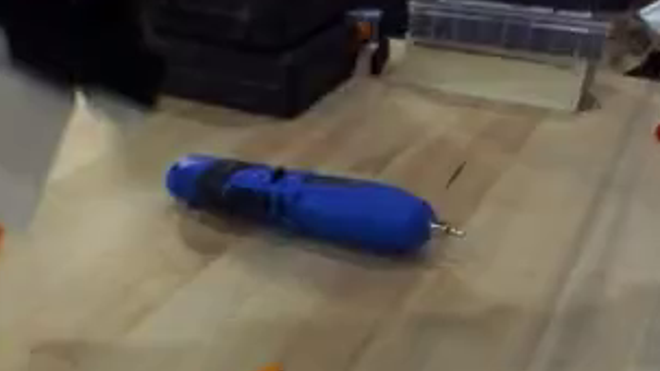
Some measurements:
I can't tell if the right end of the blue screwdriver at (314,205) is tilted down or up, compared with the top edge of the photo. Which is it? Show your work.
Ends: right (459,237); left (167,172)
Result: Down.
